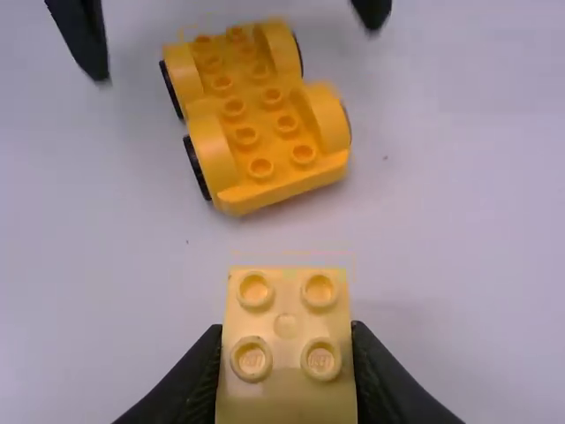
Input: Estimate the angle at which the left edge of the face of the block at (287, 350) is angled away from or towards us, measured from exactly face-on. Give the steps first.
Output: Normal (right, down, forward): [-0.02, -0.51, -0.86]
Result: 1° away
